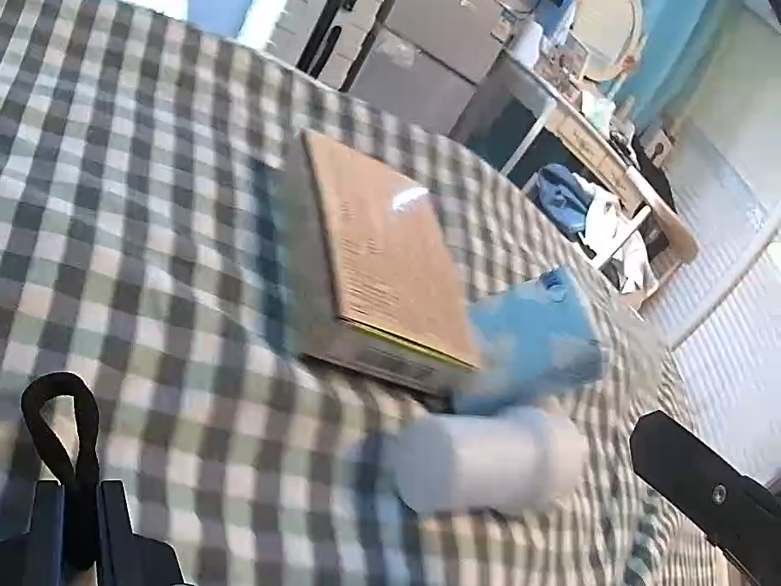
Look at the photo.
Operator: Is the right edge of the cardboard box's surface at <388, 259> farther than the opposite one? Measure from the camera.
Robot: Yes
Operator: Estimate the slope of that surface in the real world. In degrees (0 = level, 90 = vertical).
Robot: 7 degrees
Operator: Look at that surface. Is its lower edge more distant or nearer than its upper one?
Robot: Nearer
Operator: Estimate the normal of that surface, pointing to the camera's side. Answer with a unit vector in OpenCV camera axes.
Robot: x=0.63, y=-0.51, z=-0.59
